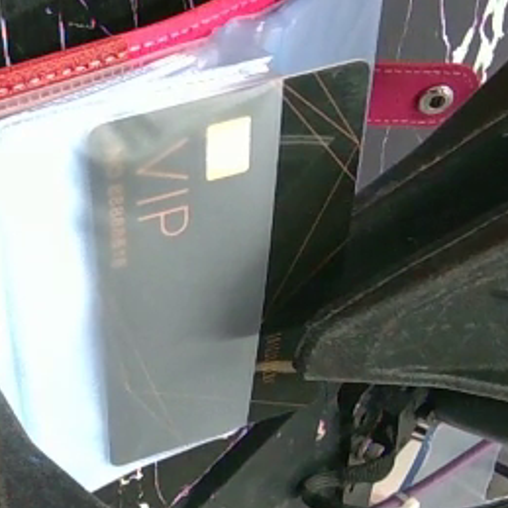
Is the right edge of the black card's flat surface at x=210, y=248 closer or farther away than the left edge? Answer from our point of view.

farther away

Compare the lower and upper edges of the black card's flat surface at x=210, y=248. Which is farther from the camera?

the lower edge

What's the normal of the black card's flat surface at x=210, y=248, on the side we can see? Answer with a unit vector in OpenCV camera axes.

x=0.47, y=0.48, z=-0.74

